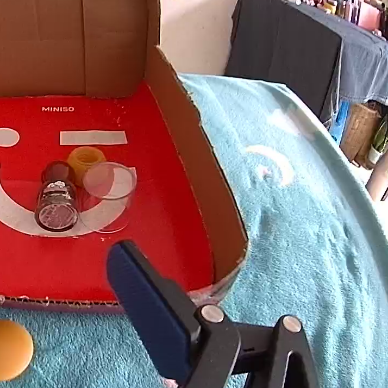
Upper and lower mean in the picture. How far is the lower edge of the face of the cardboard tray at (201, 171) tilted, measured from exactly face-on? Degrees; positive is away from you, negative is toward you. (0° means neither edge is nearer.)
3
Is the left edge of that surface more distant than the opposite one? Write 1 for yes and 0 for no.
1
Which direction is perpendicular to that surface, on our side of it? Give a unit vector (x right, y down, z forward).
[-0.93, 0.02, -0.36]
